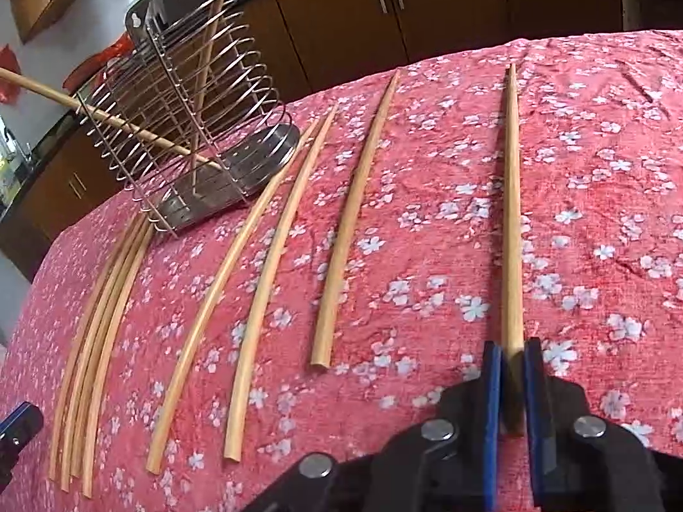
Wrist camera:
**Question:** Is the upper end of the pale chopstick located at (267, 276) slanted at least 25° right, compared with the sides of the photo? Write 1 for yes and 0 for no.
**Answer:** 0

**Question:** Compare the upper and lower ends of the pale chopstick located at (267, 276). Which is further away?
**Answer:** upper

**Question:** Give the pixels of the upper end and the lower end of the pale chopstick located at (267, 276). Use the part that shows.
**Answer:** (337, 102) and (231, 460)

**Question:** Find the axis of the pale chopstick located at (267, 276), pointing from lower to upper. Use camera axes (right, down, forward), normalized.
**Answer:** x=0.15, y=-0.75, z=0.64

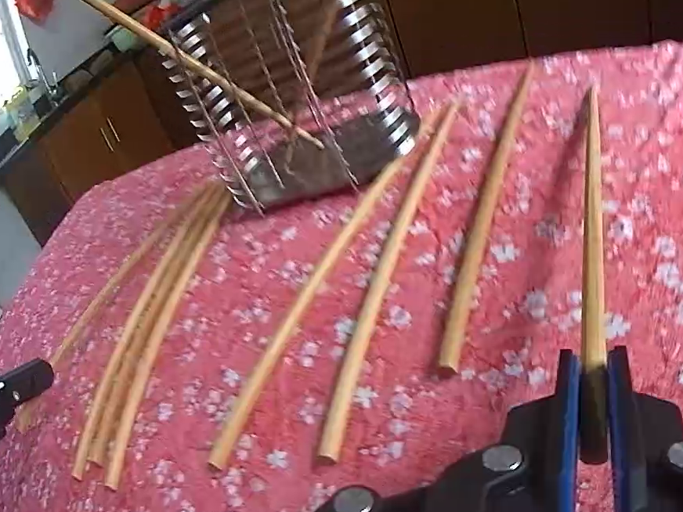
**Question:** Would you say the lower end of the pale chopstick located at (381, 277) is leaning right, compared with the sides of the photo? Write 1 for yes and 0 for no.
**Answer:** 0

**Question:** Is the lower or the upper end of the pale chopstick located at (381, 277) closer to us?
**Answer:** lower

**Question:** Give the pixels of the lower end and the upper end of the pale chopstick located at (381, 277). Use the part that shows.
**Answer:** (325, 459) and (457, 101)

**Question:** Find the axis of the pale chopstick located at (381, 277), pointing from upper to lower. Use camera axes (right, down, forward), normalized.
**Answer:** x=-0.35, y=0.71, z=-0.61

